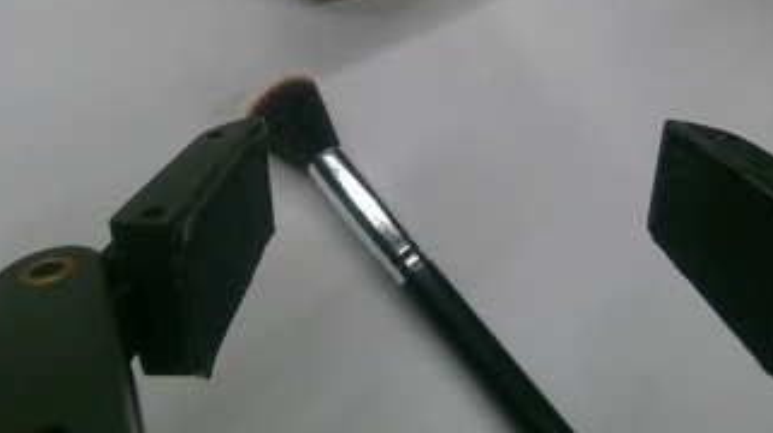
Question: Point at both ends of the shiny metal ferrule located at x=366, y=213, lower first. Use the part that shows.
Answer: x=414, y=273 and x=319, y=155

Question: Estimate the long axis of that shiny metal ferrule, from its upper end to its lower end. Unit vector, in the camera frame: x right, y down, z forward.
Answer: x=0.62, y=0.75, z=-0.21

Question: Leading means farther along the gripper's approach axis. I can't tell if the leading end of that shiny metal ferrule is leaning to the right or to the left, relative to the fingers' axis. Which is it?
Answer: left

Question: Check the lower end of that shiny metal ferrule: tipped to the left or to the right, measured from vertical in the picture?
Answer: right

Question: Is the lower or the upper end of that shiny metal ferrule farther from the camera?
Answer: upper

